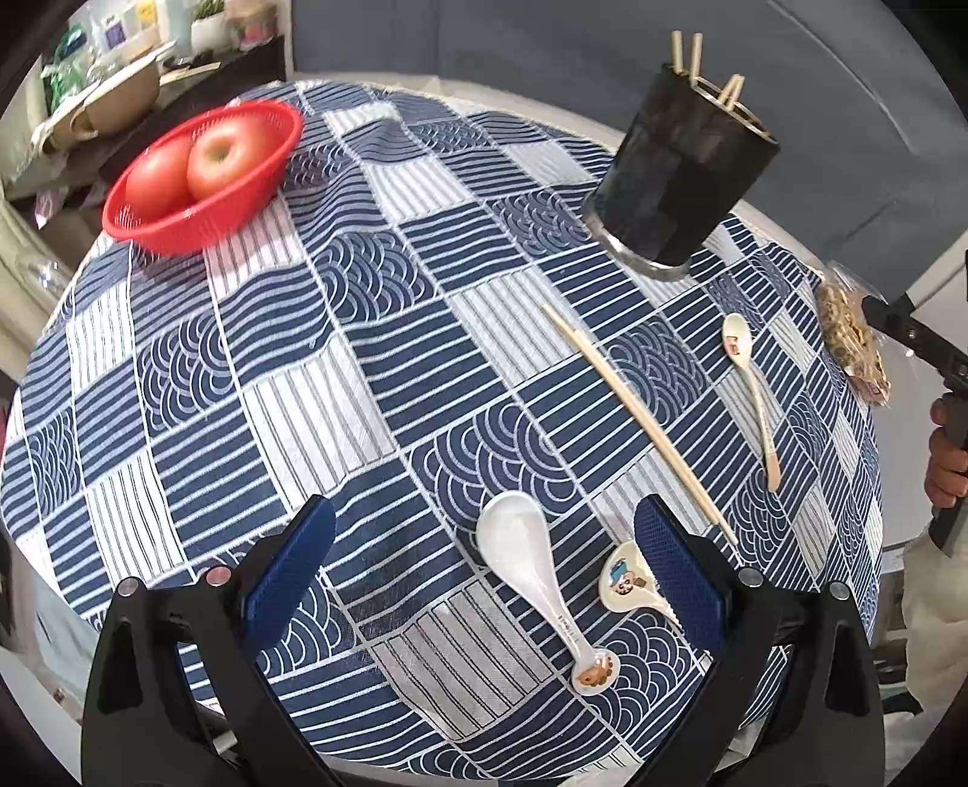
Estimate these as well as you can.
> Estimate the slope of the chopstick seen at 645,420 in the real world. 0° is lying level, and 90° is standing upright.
0°.
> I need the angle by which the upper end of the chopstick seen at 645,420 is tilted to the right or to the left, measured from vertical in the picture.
38° left.
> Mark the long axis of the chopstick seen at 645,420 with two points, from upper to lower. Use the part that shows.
544,301 and 734,545
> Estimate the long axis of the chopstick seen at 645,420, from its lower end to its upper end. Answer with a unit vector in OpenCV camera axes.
[-0.62, -0.77, 0.18]
